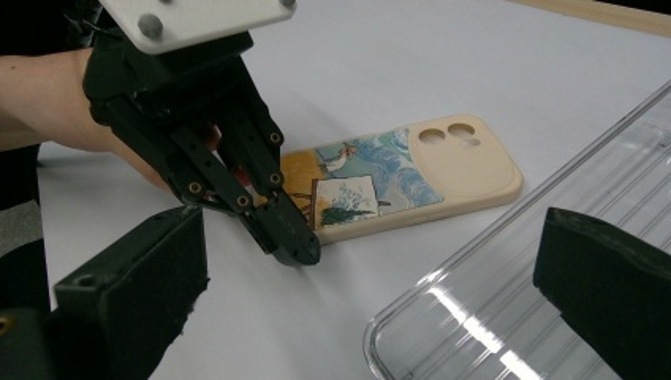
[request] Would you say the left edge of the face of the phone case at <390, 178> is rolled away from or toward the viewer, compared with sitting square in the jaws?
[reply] Away from the viewer.
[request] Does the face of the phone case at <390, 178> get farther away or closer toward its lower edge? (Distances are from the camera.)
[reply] Closer.
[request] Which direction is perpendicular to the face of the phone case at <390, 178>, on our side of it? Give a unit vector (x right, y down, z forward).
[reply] [-0.14, -0.65, -0.75]
